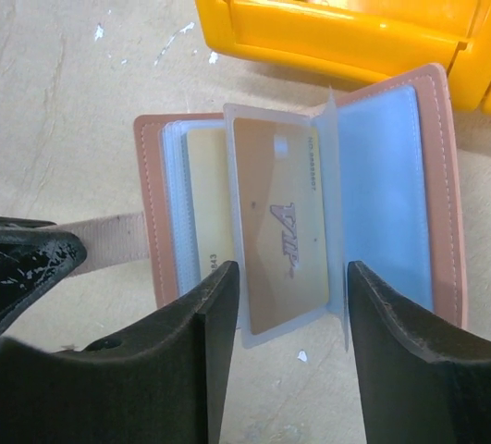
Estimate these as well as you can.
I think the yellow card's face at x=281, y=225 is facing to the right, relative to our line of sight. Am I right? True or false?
True.
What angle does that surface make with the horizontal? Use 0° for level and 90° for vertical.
55 degrees.
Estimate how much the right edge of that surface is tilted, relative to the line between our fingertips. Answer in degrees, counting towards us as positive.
-42
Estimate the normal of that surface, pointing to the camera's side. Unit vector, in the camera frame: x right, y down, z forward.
(0.57, 0.03, -0.82)
